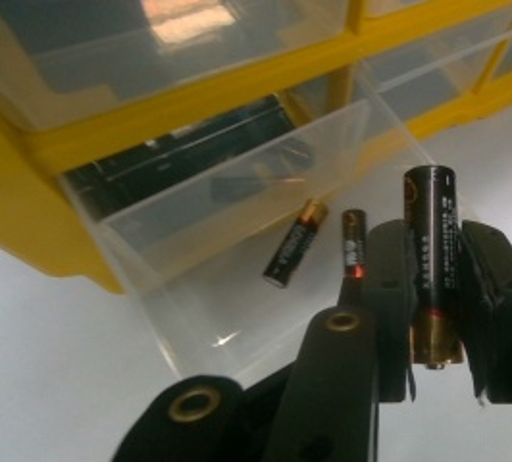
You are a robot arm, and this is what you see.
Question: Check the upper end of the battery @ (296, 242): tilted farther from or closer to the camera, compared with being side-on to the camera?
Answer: Farther from the camera.

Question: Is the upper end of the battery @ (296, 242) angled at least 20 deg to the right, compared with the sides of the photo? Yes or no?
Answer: Yes.

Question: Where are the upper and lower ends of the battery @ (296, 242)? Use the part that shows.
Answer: (321, 202) and (272, 283)

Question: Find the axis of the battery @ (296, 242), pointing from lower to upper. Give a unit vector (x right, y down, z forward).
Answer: x=0.52, y=-0.82, z=0.25

